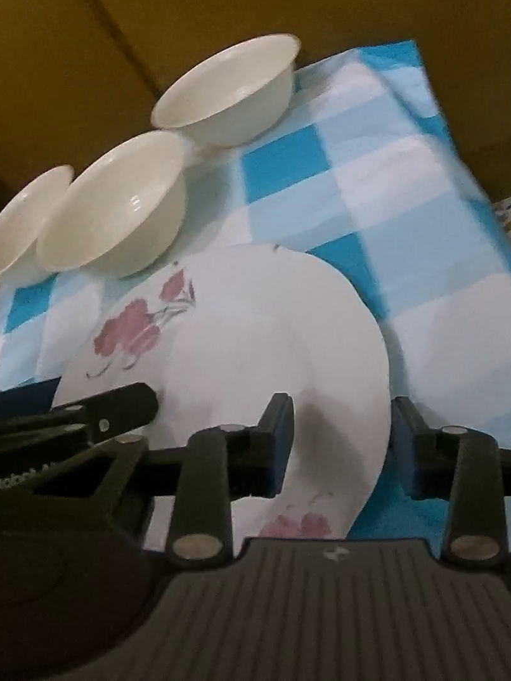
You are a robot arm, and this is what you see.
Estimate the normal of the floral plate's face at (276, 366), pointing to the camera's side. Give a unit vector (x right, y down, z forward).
(-0.52, -0.40, -0.75)
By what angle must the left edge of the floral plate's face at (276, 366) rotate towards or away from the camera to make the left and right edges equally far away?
Turn it towards the camera by 32 degrees
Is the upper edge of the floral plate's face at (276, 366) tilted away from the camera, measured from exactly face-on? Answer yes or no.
Yes
